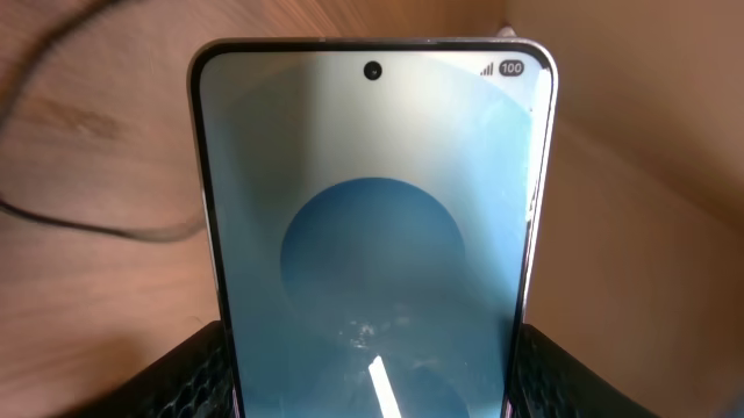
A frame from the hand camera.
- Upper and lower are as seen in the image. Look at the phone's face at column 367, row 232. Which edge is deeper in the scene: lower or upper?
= lower
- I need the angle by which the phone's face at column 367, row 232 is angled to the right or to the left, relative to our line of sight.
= left by 1 degree
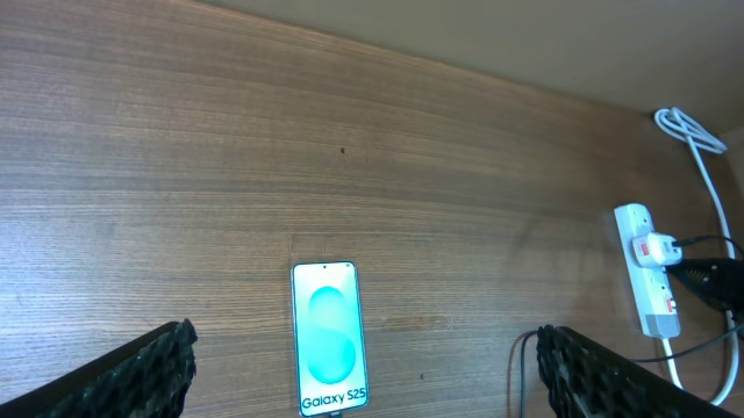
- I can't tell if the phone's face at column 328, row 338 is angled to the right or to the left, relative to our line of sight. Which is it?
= right
